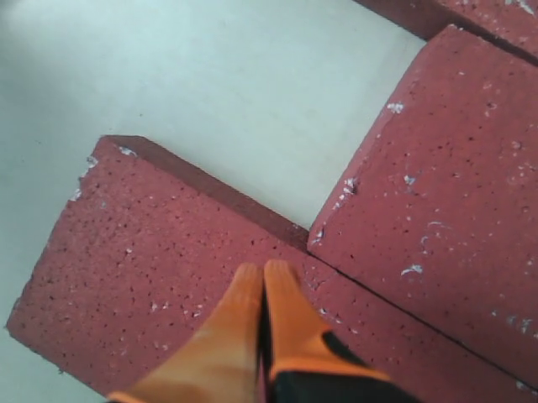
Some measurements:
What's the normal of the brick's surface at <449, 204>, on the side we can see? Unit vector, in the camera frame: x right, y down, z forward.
[-0.10, 0.12, -0.99]
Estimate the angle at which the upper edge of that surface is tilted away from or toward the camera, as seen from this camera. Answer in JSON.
{"direction": "toward", "degrees": 8}
